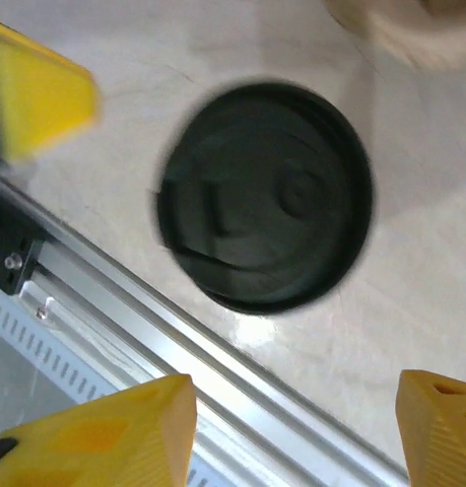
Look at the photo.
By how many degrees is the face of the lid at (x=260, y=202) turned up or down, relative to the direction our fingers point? up by 20 deg
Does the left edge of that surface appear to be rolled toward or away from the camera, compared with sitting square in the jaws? away from the camera
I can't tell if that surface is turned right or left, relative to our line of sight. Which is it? left
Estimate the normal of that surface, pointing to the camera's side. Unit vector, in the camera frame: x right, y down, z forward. (-0.41, 0.11, -0.91)
